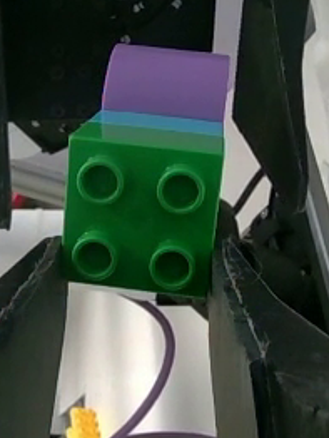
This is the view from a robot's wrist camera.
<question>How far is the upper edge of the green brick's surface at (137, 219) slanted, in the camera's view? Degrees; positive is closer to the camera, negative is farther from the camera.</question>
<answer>20</answer>
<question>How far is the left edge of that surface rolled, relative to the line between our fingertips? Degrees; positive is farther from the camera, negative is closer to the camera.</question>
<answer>0</answer>
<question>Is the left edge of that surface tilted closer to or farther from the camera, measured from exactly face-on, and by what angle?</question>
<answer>3° farther</answer>
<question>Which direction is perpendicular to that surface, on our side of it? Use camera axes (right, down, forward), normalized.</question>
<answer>[-0.01, 0.33, -0.94]</answer>
